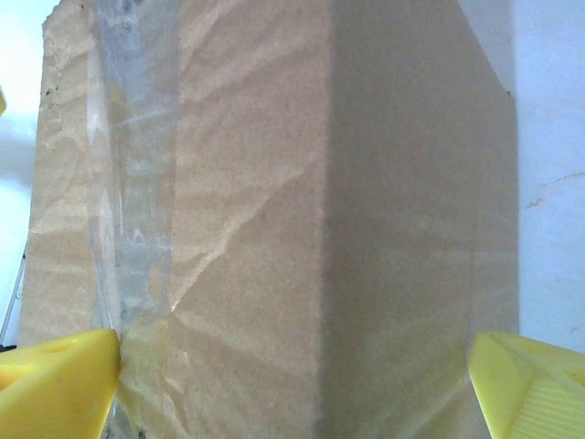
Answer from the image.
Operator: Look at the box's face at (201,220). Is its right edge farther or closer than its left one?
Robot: closer
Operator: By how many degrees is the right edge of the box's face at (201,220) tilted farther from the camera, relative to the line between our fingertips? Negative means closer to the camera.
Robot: -35
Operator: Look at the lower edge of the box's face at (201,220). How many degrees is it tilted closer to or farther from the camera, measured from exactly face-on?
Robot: 6° closer
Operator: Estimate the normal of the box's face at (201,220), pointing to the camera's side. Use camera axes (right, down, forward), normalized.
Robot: x=-0.58, y=-0.08, z=-0.81
